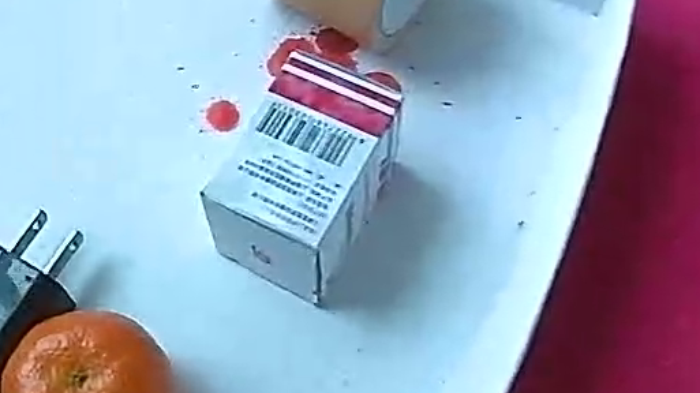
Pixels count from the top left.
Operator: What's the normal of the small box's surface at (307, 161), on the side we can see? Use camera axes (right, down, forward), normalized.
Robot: (0.02, -0.47, -0.88)
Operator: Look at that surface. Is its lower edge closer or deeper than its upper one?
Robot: Closer
